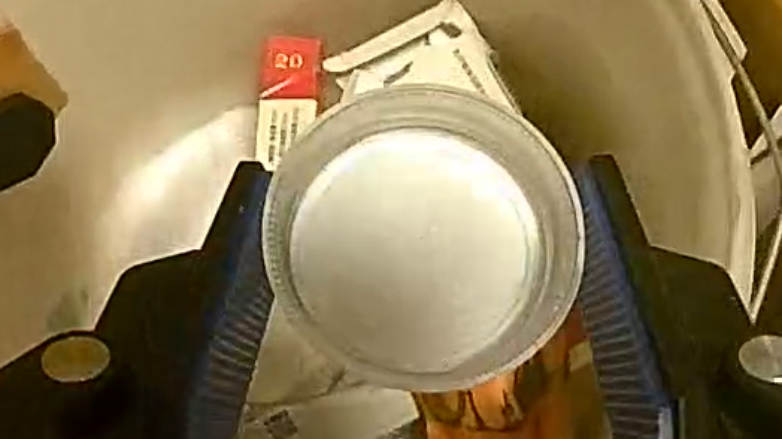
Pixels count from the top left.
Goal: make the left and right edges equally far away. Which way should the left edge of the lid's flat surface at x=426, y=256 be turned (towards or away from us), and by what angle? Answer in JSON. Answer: {"turn": "towards", "degrees": 5}
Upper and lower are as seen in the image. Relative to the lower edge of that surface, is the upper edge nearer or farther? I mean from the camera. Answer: Farther
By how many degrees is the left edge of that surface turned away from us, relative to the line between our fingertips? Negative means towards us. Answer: 5
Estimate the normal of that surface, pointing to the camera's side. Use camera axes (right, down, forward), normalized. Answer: [-0.11, -0.20, -0.97]
